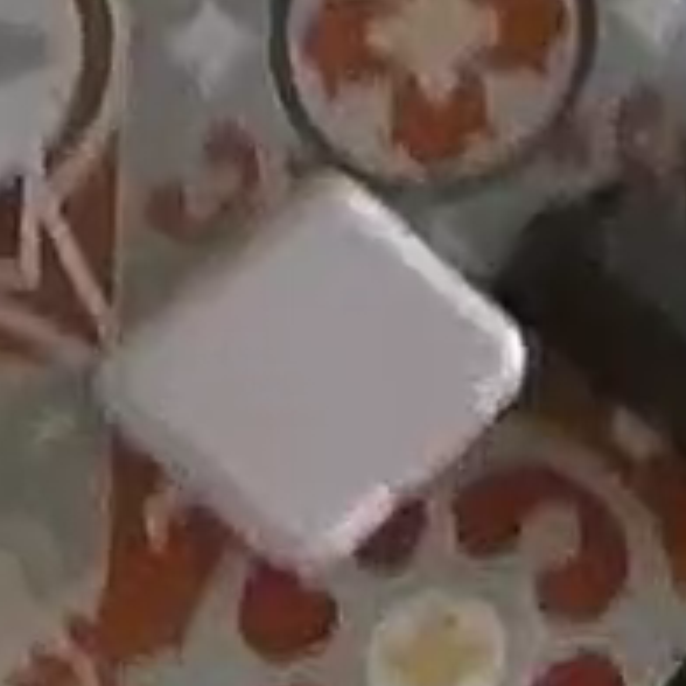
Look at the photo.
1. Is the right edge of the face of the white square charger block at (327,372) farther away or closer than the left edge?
farther away
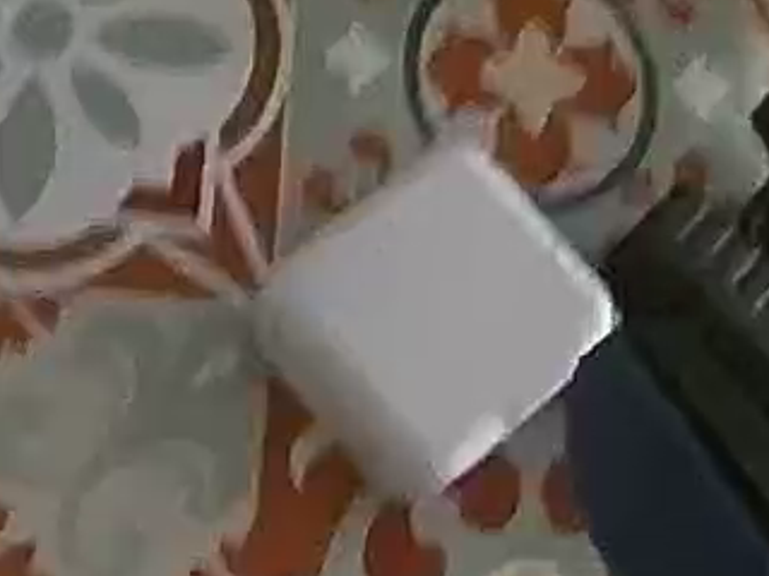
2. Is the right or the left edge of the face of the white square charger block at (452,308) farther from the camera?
the right edge
